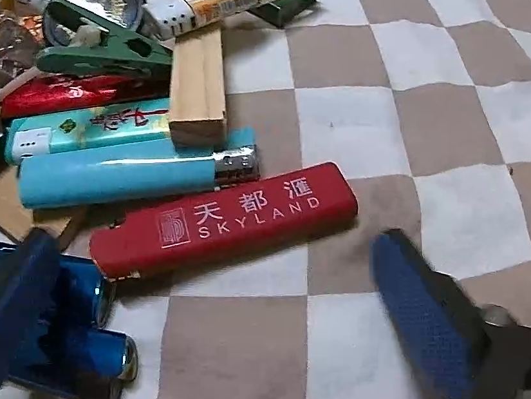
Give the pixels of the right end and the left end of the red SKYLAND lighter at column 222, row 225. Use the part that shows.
column 353, row 188 and column 90, row 254

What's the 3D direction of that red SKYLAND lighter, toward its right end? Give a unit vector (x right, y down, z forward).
(0.95, -0.25, 0.18)

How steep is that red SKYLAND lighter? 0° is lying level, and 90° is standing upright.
4 deg

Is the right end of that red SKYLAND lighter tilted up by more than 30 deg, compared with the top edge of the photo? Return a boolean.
false

